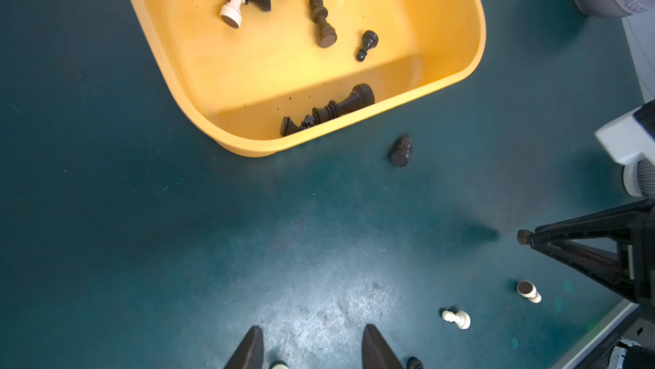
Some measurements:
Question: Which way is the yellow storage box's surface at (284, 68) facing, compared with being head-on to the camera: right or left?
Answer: Right

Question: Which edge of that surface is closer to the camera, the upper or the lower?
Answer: The lower edge

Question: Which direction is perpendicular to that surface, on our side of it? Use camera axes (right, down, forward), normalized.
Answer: (0.34, -0.15, -0.93)

